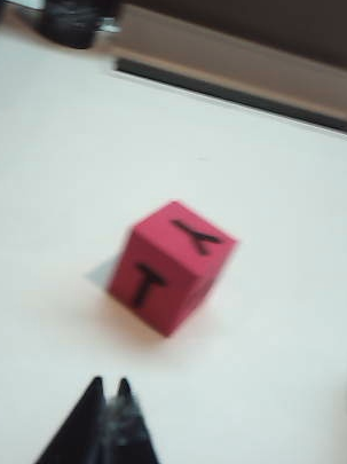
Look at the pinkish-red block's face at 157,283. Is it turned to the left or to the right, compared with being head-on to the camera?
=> to the left
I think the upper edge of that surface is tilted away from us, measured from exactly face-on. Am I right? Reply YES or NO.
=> NO
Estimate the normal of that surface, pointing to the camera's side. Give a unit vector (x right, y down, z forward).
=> (-0.50, 0.34, -0.80)
